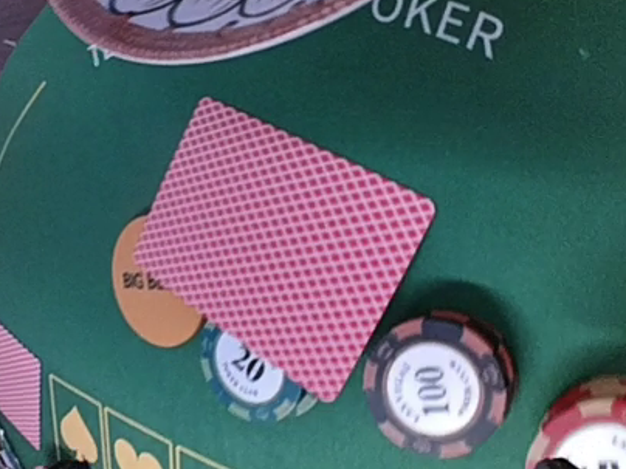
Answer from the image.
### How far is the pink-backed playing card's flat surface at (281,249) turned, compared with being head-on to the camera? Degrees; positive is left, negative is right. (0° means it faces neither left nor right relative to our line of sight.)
29

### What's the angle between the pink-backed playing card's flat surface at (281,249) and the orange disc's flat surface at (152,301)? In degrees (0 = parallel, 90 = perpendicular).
10 degrees

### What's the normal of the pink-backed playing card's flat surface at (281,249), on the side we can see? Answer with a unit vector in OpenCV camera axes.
x=-0.43, y=-0.06, z=-0.90

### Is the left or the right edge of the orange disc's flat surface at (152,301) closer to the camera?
the right edge

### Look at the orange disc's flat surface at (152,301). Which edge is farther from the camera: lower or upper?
the lower edge

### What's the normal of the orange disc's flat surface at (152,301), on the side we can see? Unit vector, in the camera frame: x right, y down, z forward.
x=-0.47, y=0.10, z=-0.88

